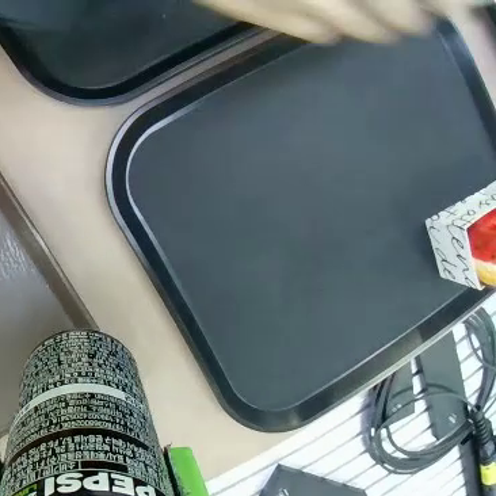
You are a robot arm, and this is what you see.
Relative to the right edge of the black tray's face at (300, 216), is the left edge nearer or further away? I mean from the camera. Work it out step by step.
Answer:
Normal (right, down, forward): x=0.29, y=0.12, z=-0.95
Result: nearer
